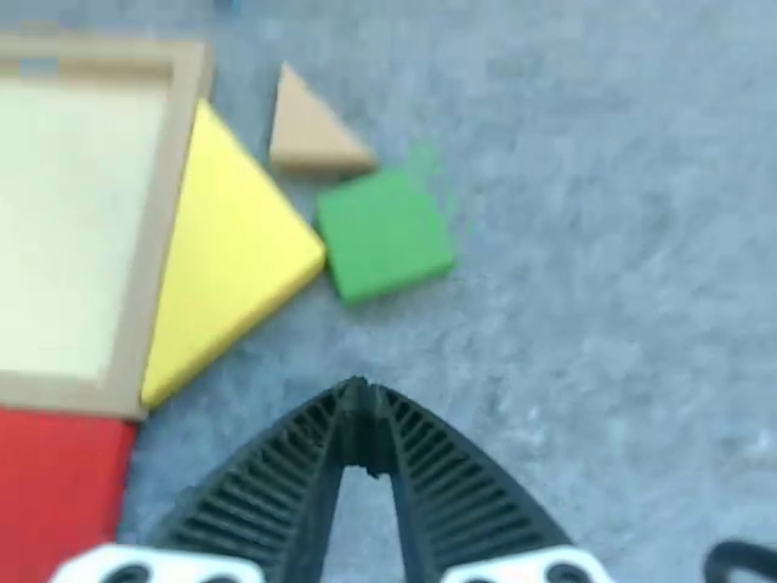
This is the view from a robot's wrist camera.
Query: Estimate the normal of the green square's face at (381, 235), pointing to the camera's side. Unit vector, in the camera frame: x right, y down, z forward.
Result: (-0.09, -0.26, -0.96)
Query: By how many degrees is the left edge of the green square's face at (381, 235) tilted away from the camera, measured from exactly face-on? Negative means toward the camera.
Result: 6
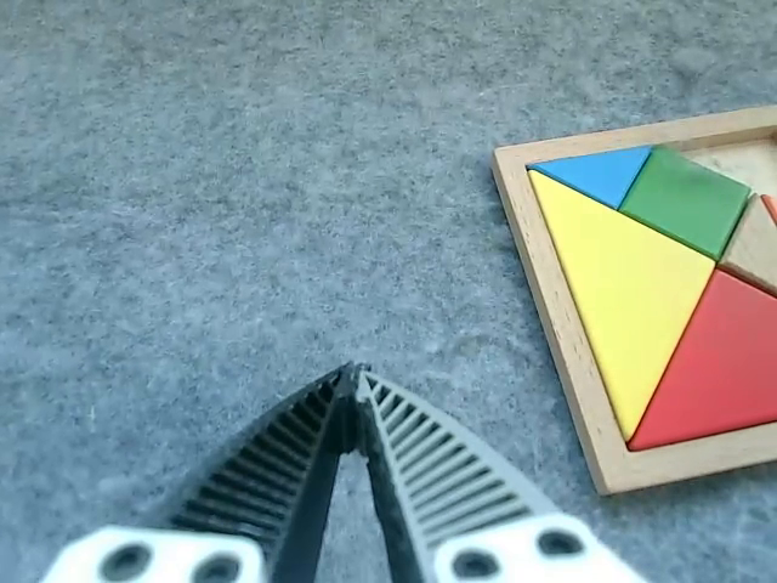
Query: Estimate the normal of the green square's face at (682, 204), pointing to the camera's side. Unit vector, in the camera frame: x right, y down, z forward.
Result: (0.00, -0.44, -0.90)
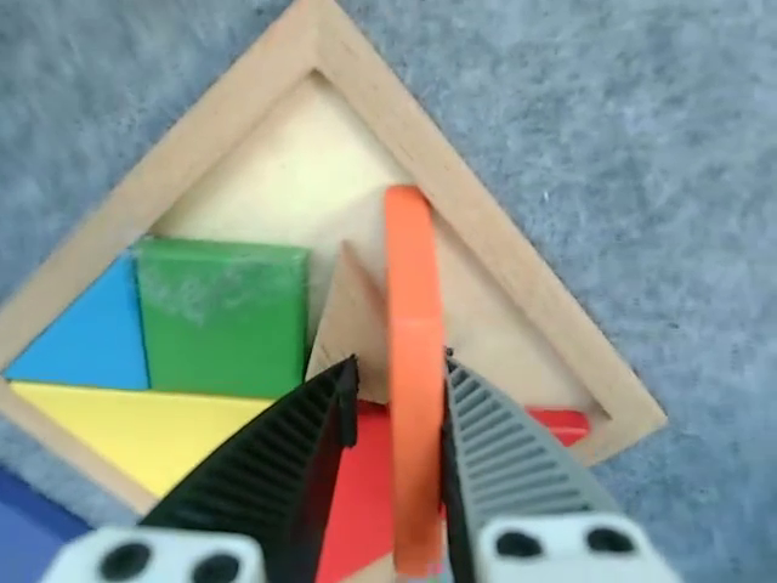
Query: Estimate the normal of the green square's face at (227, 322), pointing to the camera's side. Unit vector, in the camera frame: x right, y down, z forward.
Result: (-0.05, 0.39, -0.92)
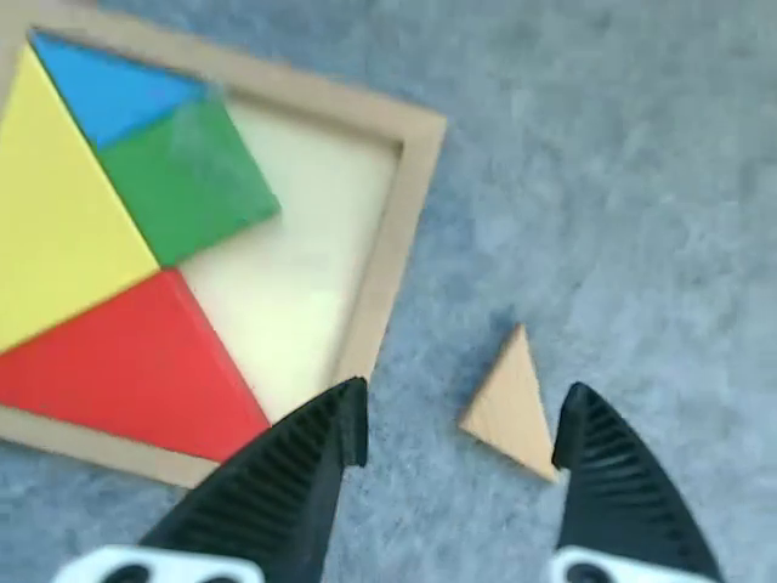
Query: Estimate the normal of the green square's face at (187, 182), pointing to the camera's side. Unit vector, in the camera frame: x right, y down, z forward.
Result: (0.06, 0.05, -1.00)
